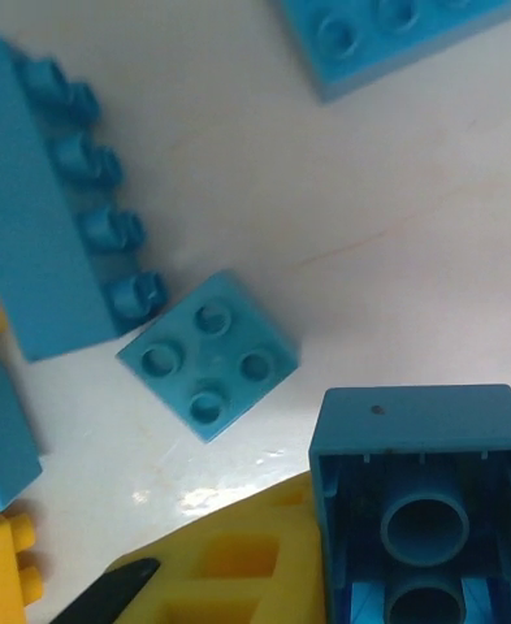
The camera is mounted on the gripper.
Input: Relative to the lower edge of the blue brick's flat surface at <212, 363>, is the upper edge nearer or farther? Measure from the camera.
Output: nearer
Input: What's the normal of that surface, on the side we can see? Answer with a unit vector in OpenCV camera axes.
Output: x=-0.03, y=0.16, z=-0.99
